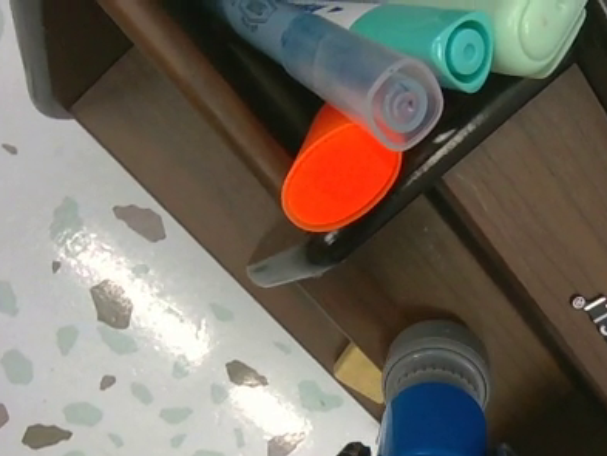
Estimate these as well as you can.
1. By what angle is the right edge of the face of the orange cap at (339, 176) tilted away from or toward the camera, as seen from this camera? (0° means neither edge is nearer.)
6 degrees toward
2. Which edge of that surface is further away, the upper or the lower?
Lower
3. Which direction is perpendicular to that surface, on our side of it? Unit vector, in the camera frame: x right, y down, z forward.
[-0.14, 0.43, -0.89]
